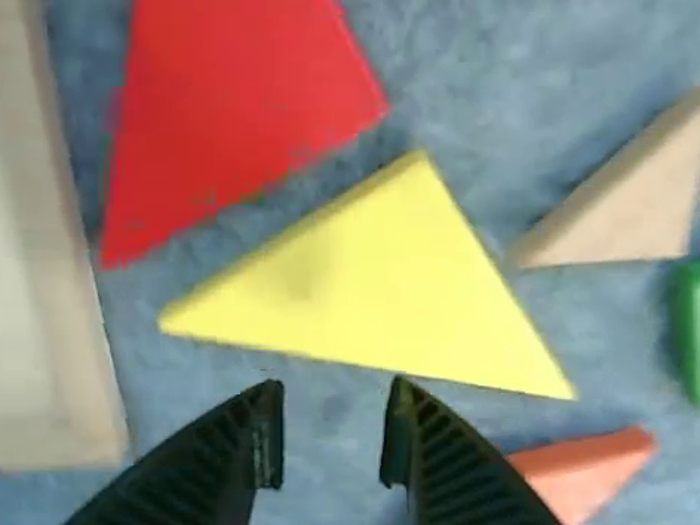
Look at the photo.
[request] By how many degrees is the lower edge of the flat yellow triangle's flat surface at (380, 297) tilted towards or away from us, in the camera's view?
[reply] 28 degrees away
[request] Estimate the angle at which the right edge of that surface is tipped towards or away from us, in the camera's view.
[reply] 4 degrees away
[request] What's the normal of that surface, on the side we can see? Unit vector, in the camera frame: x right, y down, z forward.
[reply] x=0.02, y=0.43, z=-0.90
